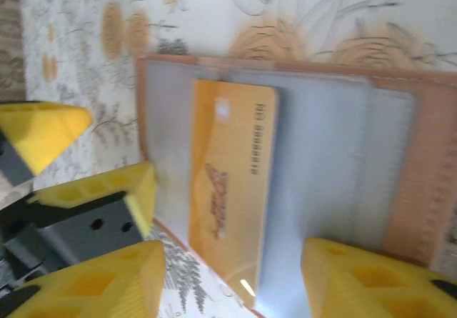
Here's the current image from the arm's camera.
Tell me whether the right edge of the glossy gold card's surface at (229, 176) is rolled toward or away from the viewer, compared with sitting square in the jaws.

Toward.

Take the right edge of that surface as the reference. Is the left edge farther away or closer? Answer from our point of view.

Farther away.

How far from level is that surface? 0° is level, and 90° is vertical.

3 degrees.

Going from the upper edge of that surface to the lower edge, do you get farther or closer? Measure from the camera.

Farther.

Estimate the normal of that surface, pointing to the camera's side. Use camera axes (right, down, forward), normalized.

[-0.73, 0.17, -0.66]

